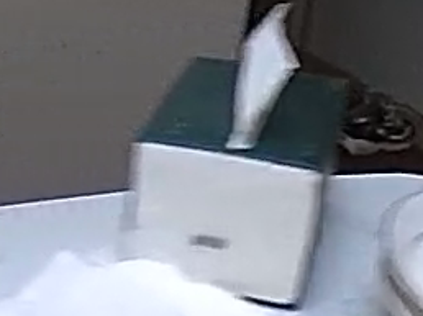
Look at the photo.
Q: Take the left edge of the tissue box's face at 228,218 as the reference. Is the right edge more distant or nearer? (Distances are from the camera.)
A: Nearer
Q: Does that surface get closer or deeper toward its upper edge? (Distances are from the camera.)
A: Closer
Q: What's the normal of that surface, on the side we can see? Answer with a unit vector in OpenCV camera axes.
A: [-0.19, 0.34, -0.92]
